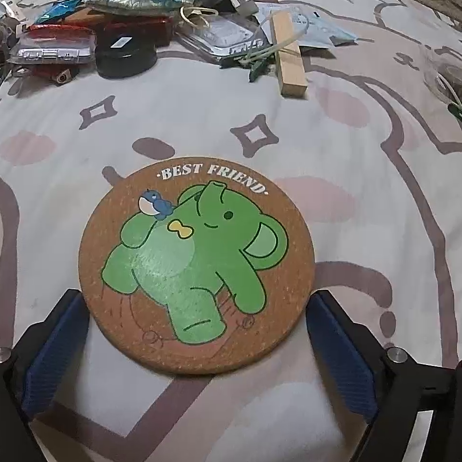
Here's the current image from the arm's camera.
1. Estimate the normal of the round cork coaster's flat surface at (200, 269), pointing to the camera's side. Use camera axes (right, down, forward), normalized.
(0.11, -0.49, -0.86)
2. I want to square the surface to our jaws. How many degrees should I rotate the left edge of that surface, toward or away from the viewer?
Turn it 1° away from the viewer
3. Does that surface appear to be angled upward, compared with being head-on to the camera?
Yep
